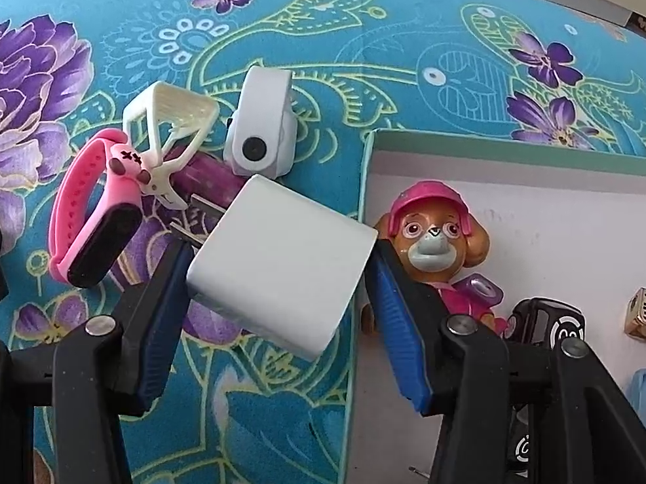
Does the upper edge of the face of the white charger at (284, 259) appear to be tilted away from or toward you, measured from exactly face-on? Away
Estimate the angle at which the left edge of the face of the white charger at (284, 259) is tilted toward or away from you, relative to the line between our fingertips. Toward by 1 deg
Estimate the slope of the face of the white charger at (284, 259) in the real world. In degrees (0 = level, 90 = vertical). 2 deg
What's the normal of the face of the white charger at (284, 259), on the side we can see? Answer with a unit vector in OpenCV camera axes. (0.13, -0.41, -0.90)
